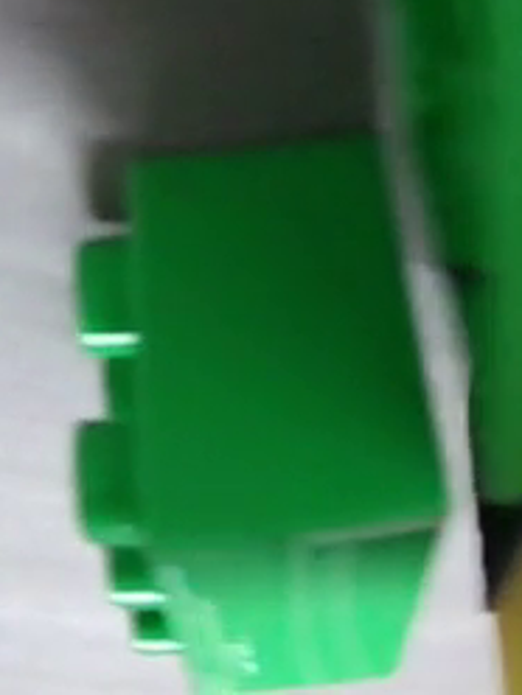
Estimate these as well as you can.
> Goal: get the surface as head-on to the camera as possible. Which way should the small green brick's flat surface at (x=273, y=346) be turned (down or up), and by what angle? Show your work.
Normal (right, down, forward): (-0.06, -0.47, -0.88)
Result: Turn it 28 deg down.
